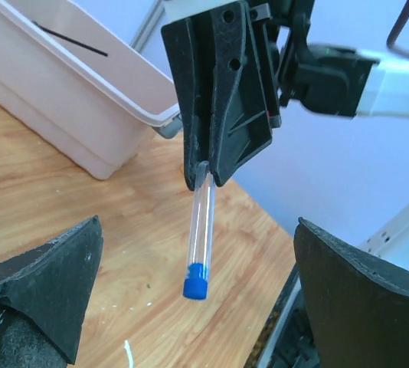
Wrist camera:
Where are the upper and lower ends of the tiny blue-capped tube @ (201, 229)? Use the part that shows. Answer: (207, 162) and (194, 300)
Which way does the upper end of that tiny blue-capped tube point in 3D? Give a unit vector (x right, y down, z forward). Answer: (0.08, -0.80, 0.59)
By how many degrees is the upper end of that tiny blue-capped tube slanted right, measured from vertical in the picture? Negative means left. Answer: 5
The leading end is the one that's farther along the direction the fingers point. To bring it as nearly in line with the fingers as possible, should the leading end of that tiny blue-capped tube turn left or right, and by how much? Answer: Turn it left by 4 deg
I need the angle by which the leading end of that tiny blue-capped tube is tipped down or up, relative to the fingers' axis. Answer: Up by 3 deg
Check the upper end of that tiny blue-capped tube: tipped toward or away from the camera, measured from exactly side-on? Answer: Away from the camera
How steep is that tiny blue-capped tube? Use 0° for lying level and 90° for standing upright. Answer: 20 deg
